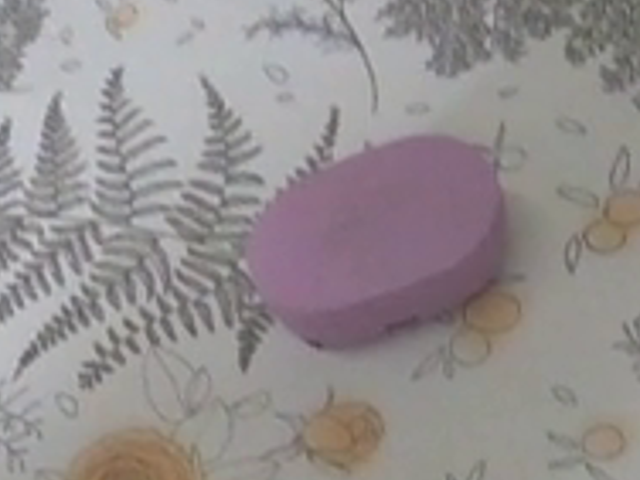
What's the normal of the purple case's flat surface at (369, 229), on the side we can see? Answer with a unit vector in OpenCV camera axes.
[-0.26, -0.47, -0.84]

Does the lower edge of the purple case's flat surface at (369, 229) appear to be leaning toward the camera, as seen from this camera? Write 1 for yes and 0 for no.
1

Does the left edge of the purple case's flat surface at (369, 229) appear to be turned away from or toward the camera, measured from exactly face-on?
Away from the camera.

